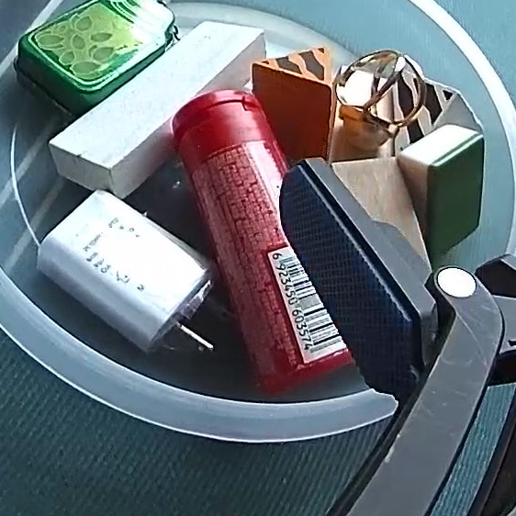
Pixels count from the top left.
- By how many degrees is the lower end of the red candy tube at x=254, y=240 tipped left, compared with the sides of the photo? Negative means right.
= -17
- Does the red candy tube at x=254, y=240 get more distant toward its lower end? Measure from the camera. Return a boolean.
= False
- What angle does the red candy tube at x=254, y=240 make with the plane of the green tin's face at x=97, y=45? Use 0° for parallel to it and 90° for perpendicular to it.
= 12°
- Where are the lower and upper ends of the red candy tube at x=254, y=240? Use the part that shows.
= x=293, y=386 and x=206, y=93
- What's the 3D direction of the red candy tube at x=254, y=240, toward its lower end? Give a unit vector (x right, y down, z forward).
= x=0.30, y=0.93, z=-0.21
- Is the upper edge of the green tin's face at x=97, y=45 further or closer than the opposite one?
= Further
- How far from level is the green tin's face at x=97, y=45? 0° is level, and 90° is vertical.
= 4°
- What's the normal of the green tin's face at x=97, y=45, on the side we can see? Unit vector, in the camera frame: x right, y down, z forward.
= x=0.27, y=-0.50, z=-0.83
